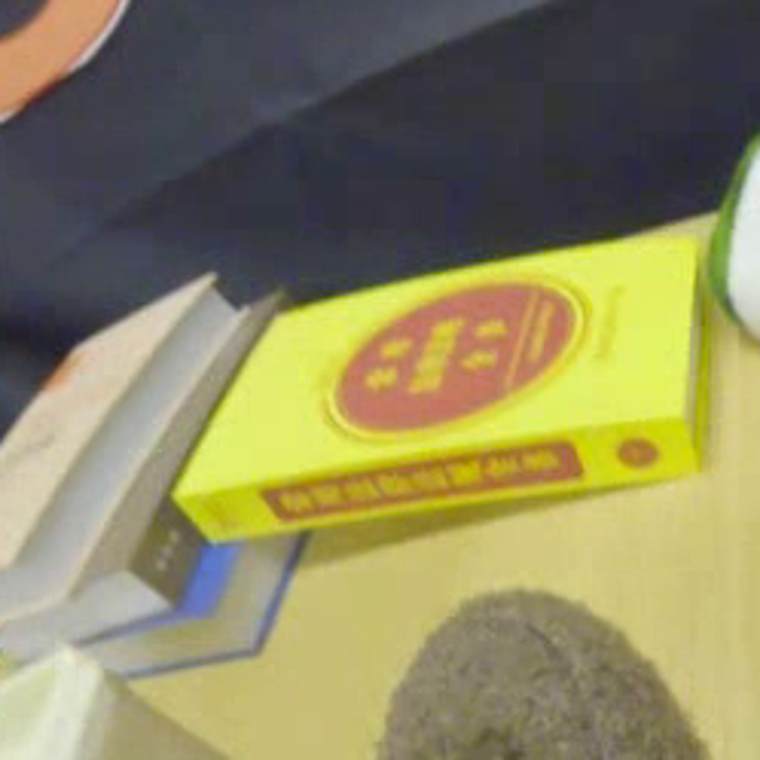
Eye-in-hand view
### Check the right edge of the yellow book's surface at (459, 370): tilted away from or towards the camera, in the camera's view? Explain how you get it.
Normal (right, down, forward): x=-0.39, y=-0.75, z=-0.53
Result: Towards

